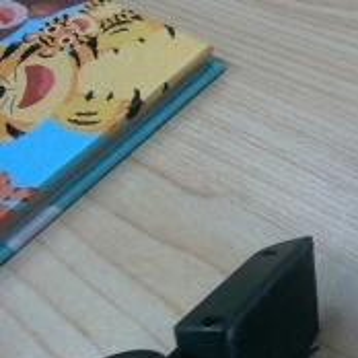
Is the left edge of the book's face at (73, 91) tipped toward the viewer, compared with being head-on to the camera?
no
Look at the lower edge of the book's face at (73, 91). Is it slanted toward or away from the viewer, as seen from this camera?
toward the viewer
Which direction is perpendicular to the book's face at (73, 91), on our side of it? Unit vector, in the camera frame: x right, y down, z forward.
(-0.43, -0.58, -0.69)
